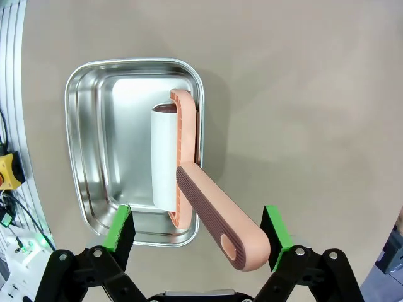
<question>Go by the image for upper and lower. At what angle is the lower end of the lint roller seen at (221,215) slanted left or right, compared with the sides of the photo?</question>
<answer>39 degrees right</answer>
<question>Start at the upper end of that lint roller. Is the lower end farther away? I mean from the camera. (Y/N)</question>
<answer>N</answer>
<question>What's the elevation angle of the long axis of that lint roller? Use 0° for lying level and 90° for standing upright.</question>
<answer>68 degrees</answer>
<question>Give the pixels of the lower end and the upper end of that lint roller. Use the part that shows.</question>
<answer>(262,265) and (180,164)</answer>
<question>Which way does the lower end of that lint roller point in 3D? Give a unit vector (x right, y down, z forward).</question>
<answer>[0.36, 0.31, -0.88]</answer>
